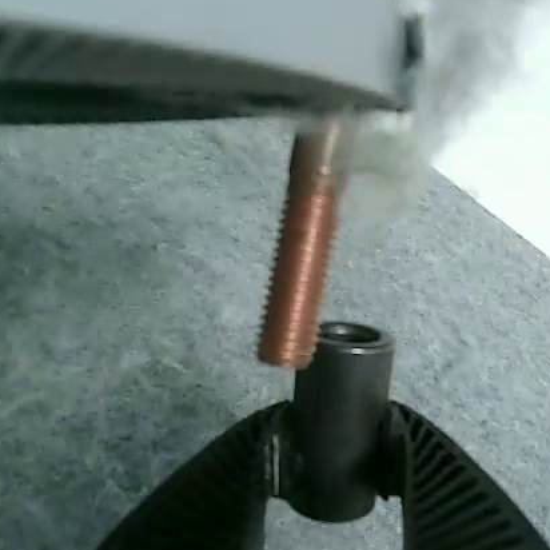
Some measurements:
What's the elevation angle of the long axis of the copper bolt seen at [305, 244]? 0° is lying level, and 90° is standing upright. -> 55 degrees.
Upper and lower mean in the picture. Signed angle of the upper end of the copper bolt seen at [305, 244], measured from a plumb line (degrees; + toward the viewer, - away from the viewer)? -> -31
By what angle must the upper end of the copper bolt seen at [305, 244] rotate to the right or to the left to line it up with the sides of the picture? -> Turn it to the left by 9 degrees.
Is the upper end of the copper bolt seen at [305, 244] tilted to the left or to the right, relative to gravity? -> To the left.
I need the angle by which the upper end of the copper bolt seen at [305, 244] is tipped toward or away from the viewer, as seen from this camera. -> Toward the viewer by 4 degrees.
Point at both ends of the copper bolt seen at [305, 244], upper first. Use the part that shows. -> [325, 117] and [285, 366]
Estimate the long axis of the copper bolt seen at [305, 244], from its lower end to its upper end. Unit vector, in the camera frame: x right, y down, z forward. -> (0.15, -0.98, -0.13)
